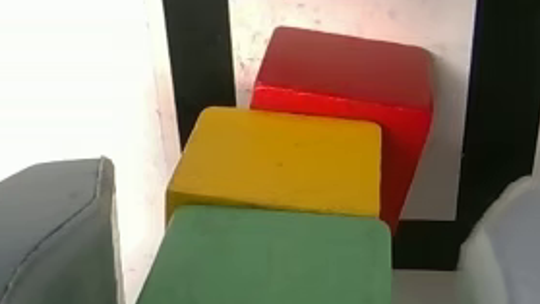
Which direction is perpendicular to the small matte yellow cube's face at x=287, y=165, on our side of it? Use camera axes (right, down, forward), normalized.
x=0.06, y=-0.87, z=-0.49
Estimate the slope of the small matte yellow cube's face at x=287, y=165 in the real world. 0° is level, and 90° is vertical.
89°
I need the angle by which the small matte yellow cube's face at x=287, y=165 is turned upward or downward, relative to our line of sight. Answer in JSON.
{"direction": "up", "degrees": 60}
